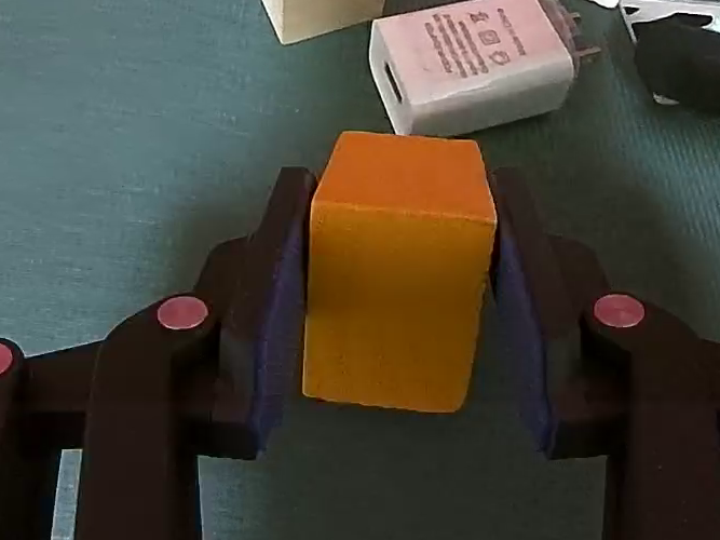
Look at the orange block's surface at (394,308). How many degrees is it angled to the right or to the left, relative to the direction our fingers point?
4° left

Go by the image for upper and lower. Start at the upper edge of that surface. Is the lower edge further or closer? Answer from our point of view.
further

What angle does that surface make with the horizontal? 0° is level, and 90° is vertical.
51°

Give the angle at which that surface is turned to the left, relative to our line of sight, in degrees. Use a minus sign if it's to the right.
6

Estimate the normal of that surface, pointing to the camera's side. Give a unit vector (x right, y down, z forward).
[-0.13, 0.49, -0.86]

